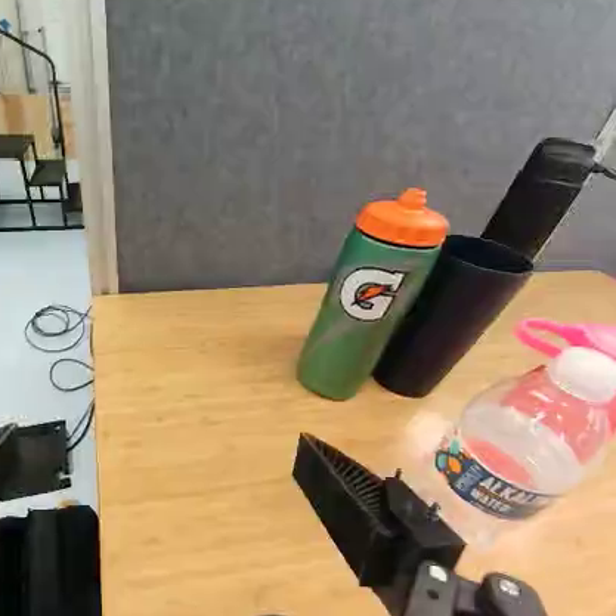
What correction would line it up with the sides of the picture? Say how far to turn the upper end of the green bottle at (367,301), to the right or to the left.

Turn it 26° to the left

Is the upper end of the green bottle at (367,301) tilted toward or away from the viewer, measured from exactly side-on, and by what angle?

25° toward the viewer

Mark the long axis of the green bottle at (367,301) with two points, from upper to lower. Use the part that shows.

(420,189) and (321,395)

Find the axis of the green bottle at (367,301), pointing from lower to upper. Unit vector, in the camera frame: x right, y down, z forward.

x=0.27, y=-0.85, z=-0.45

